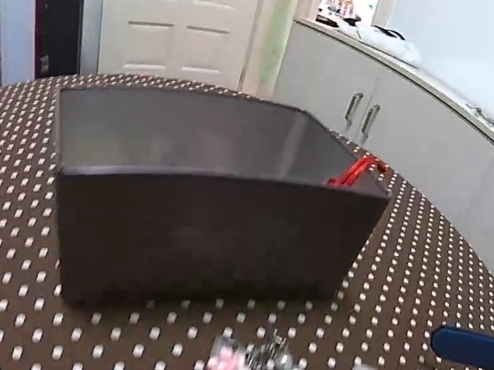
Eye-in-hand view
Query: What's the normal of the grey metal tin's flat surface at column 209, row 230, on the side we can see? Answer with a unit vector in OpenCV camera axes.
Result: (0.32, 0.55, -0.77)
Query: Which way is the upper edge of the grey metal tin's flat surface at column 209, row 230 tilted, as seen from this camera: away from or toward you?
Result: toward
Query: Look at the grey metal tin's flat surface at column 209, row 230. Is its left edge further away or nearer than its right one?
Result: nearer
